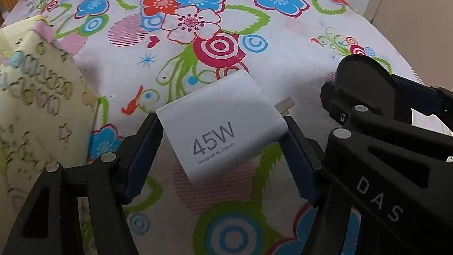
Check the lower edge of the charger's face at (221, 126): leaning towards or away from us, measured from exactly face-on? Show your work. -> Normal (right, down, forward): (0.03, -0.31, -0.95)
Result: towards us
